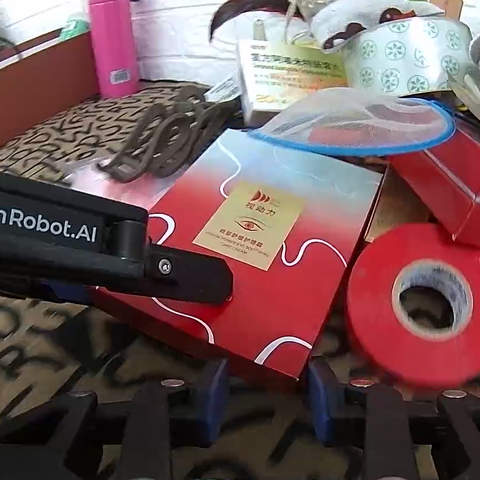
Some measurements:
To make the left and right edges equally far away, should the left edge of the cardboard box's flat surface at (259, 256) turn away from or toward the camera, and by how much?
Turn it away from the camera by 6°.
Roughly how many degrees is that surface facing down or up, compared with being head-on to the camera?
Up by 40°.
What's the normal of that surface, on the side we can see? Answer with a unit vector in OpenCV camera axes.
(0.05, -0.67, -0.74)
